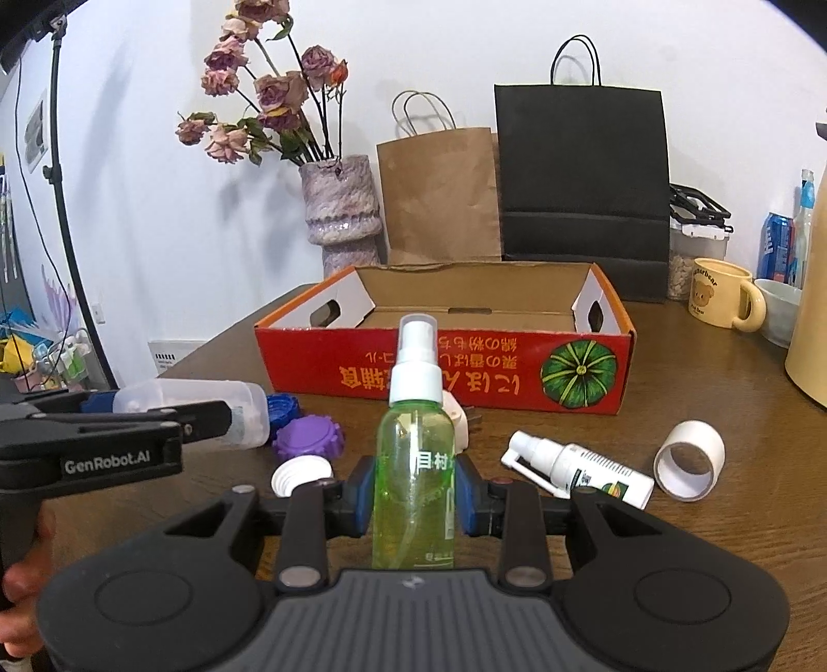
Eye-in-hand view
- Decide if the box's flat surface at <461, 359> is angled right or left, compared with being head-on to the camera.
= left
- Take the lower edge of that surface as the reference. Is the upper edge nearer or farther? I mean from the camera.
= nearer
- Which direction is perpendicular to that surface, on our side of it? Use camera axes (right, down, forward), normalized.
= (-0.29, 0.45, -0.85)
